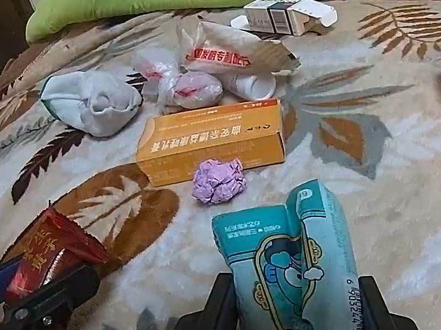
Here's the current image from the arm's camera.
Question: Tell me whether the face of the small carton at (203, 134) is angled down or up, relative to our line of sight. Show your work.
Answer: Normal (right, down, forward): (-0.31, -0.68, -0.66)
Result: up

